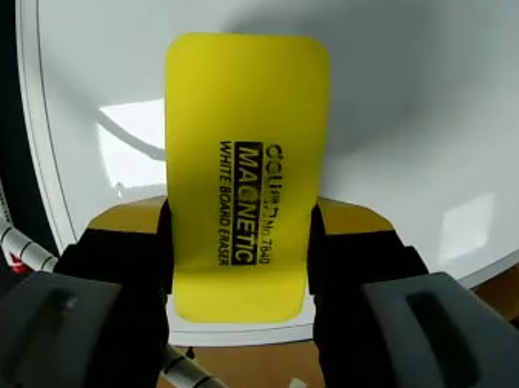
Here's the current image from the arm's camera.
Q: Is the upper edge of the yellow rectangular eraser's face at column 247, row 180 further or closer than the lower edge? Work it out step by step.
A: Normal (right, down, forward): x=0.08, y=0.41, z=-0.91
Result: closer
